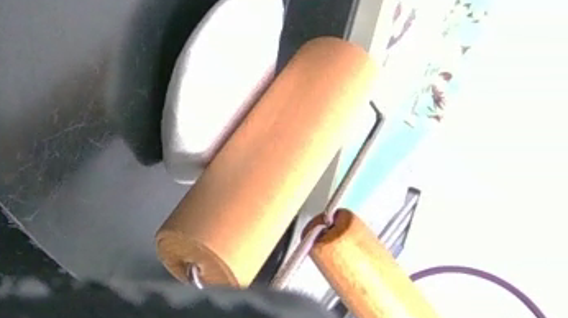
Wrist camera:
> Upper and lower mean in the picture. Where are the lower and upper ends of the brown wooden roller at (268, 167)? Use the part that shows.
(185, 284) and (355, 45)
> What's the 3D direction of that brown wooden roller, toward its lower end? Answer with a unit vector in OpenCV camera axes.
x=-0.47, y=0.71, z=-0.53
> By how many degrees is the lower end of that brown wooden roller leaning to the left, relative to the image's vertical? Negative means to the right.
35
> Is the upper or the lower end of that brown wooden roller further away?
the upper end
